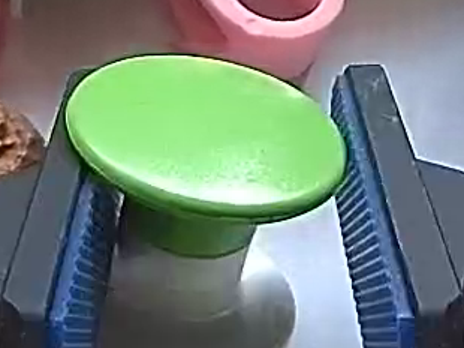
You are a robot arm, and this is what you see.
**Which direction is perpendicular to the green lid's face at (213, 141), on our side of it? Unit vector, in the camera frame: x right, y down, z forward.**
[0.15, -0.60, -0.79]

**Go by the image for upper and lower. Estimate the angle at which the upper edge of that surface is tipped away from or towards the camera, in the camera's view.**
39 deg away.

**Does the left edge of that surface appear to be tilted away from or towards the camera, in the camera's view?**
Towards.

